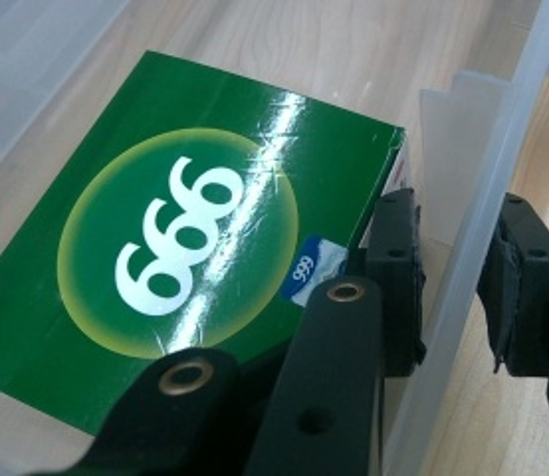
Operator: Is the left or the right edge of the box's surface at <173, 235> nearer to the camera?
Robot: Right
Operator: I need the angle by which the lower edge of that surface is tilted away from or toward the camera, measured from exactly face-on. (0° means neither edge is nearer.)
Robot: Toward by 20 deg
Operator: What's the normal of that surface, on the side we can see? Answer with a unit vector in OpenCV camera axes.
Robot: [-0.33, -0.29, -0.90]
